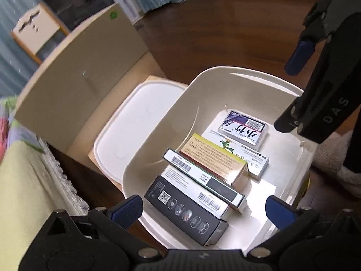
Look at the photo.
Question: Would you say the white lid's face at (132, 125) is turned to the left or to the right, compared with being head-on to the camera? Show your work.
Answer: Normal (right, down, forward): [-0.38, -0.48, -0.79]
Result: Left

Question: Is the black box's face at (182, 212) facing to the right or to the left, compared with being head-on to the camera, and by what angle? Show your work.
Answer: Normal (right, down, forward): [-0.38, -0.48, -0.79]
Result: Left by 23 degrees

